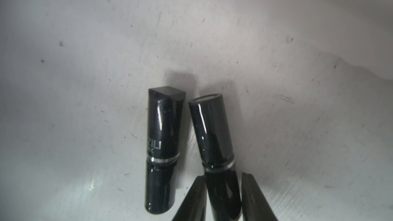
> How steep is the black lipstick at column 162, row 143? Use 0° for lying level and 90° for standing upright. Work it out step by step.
Ends: lower column 158, row 213; upper column 165, row 86
Axis, upper to lower (right, down, forward): (-0.11, 0.93, 0.34)
Up: (-0.20, 0.27, -0.94)
Result: 2°.
